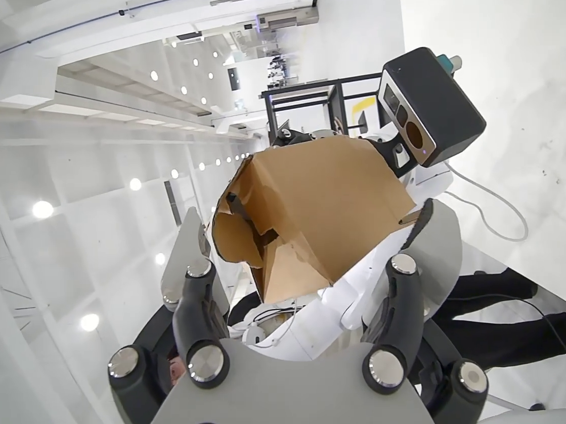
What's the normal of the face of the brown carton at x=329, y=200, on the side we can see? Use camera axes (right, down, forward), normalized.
(0.36, -0.41, -0.84)
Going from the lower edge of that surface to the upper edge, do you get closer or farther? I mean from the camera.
Farther
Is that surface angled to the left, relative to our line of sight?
No
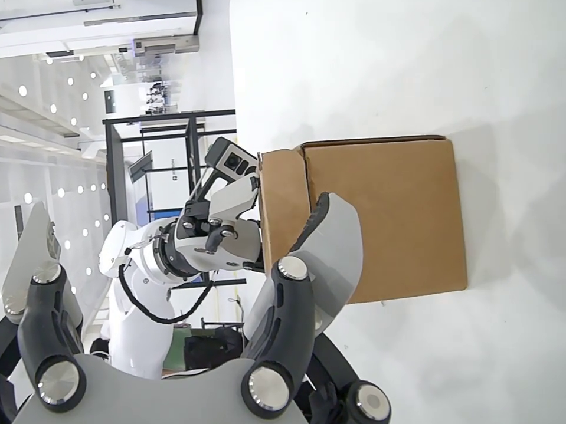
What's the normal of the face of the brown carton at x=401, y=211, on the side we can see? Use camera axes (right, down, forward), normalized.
(0.30, 0.04, -0.95)
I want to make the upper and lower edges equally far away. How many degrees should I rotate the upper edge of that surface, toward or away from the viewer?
Turn it away from the viewer by 2°
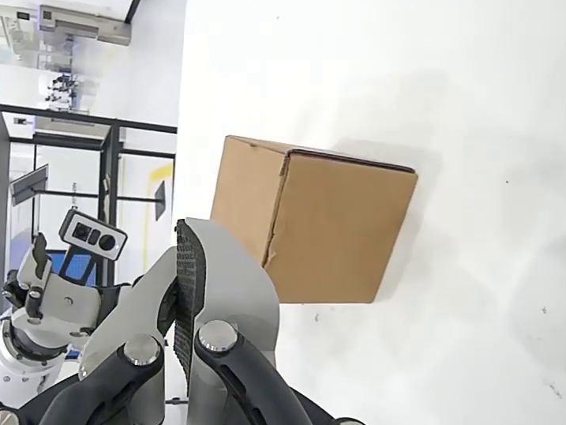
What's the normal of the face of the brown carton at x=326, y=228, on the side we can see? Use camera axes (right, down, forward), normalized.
(0.45, 0.31, -0.84)
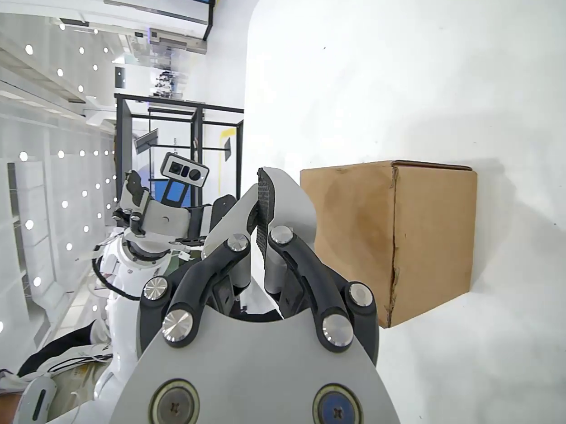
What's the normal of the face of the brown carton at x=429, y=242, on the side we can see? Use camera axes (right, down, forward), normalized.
(0.44, 0.15, -0.89)
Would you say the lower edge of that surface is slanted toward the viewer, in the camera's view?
No
